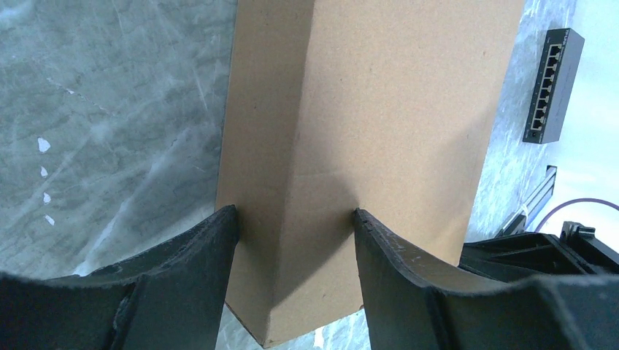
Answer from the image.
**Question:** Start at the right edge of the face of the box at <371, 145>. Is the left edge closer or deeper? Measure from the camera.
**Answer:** closer

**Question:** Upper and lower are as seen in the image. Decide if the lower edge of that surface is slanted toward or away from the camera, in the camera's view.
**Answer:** away from the camera

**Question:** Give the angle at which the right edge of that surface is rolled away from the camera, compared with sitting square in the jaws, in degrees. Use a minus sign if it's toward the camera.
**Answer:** 39

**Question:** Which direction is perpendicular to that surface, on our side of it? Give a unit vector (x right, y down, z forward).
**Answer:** (0.63, 0.24, -0.74)

